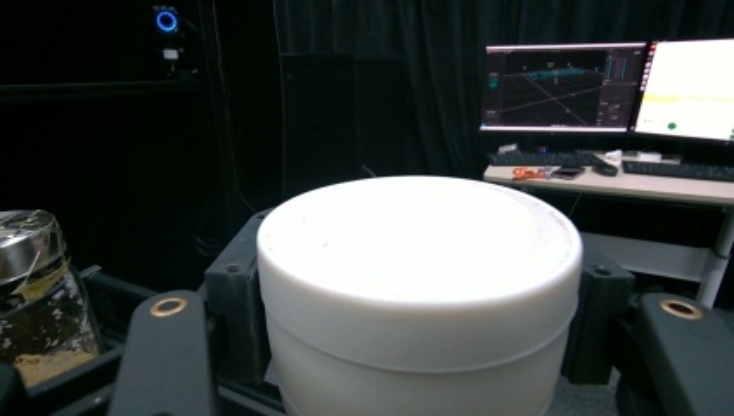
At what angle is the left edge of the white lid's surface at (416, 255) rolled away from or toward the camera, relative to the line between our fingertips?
2° away from the camera
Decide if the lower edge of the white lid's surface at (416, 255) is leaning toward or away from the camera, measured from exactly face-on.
toward the camera
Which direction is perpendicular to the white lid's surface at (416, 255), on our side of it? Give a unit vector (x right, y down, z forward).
[-0.02, -0.91, -0.40]
